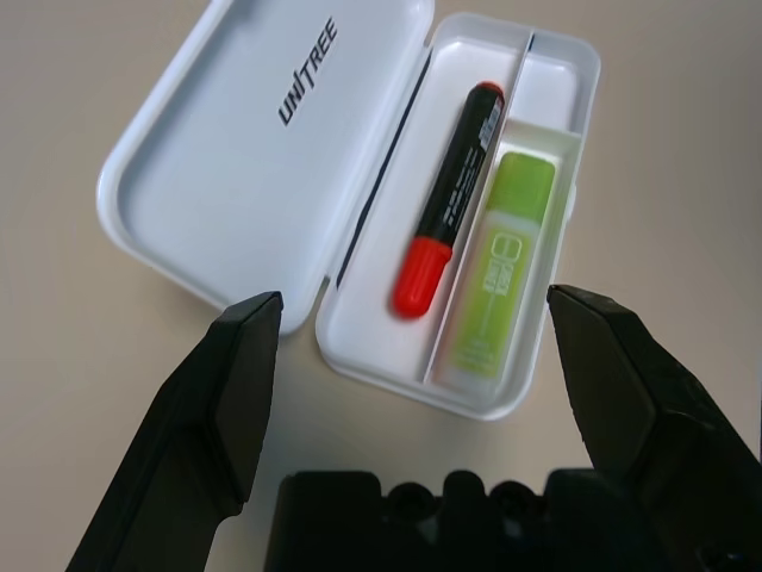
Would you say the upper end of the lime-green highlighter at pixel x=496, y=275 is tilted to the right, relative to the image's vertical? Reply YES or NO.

YES

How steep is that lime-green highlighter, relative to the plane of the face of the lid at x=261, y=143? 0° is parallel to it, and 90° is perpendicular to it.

1°

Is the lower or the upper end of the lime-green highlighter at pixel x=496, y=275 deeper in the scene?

The upper end

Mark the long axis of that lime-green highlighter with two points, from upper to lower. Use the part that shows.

x=531, y=155 and x=461, y=390

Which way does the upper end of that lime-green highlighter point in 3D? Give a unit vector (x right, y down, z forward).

x=0.34, y=-0.88, z=0.33

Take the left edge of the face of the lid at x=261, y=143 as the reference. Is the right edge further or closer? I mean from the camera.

Further

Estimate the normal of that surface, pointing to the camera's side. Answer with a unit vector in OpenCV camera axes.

x=0.83, y=0.09, z=-0.54

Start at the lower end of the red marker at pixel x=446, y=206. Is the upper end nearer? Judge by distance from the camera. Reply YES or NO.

NO

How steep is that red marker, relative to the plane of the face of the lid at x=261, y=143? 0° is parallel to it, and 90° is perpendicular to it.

1°

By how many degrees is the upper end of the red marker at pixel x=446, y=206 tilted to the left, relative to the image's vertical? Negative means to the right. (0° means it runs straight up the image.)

-20

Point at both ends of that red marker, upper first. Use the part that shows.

x=491, y=82 and x=405, y=318

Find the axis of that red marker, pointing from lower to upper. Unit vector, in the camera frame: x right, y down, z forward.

x=0.34, y=-0.88, z=0.34

